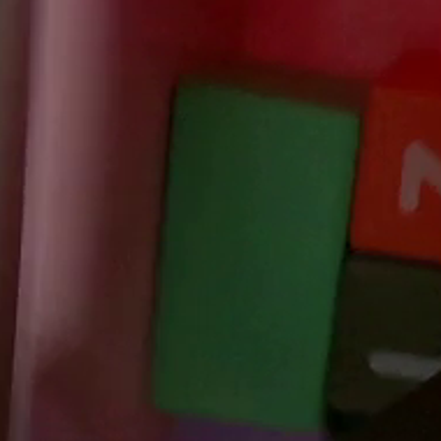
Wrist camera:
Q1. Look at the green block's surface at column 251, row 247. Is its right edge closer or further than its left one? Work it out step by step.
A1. Normal (right, down, forward): [-0.41, 0.22, -0.89]
Result: closer

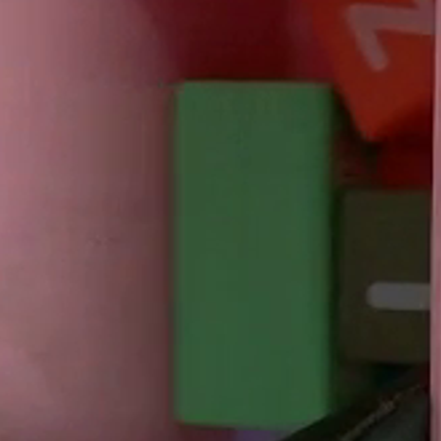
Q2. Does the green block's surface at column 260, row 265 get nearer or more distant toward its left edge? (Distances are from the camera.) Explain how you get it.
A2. Normal (right, down, forward): [-0.53, -0.07, -0.85]
Result: more distant

